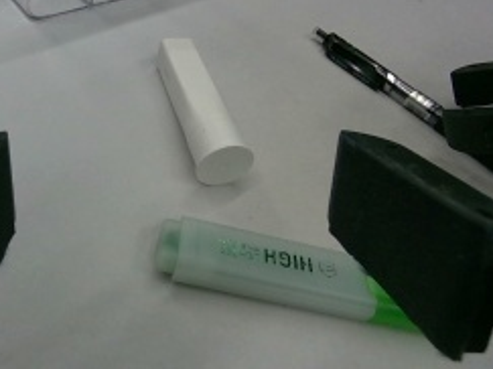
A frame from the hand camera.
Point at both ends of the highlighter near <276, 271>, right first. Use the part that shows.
<418, 306> and <158, 242>
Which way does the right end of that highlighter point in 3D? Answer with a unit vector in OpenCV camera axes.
(0.95, 0.22, 0.22)
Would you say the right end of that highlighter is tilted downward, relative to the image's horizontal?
Yes
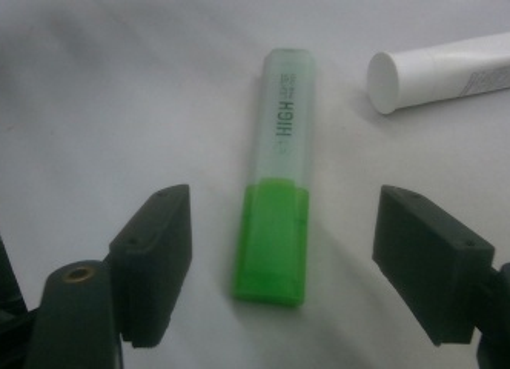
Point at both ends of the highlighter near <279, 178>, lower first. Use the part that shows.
<266, 304> and <292, 49>
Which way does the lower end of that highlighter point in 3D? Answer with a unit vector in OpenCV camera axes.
(-0.12, 0.85, -0.50)
